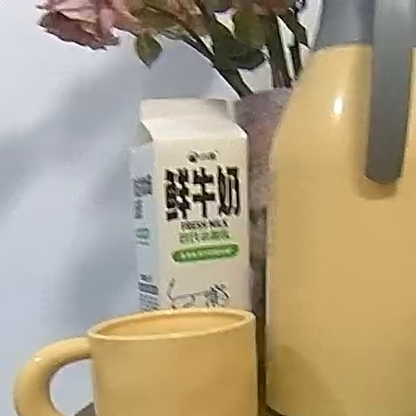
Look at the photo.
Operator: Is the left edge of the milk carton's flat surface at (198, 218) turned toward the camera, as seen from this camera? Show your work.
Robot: Normal (right, down, forward): [0.30, -0.04, -0.95]
Result: Yes.
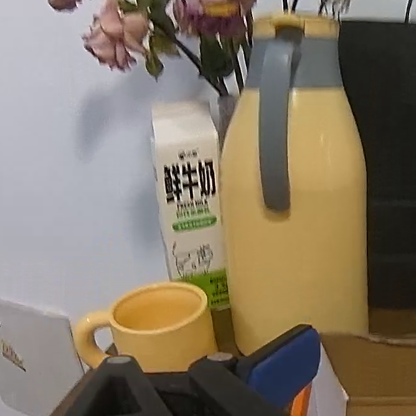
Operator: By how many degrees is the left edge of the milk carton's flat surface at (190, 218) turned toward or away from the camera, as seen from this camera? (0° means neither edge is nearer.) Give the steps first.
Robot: Normal (right, down, forward): [0.14, 0.23, -0.96]
Result: 6° toward.
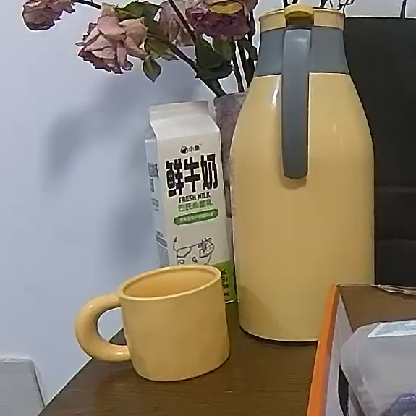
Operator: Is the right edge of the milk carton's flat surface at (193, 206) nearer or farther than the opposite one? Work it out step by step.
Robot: Normal (right, down, forward): [0.24, 0.11, -0.97]
Result: Farther.
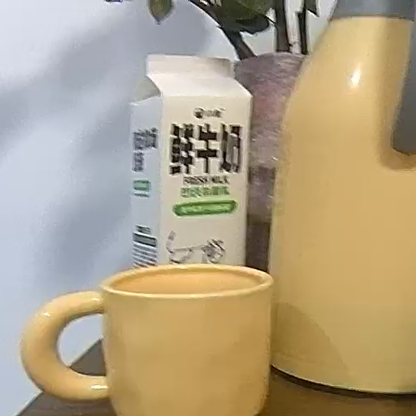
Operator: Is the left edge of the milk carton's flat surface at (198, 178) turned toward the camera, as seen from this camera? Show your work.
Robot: Normal (right, down, forward): [0.40, 0.05, -0.91]
Result: Yes.
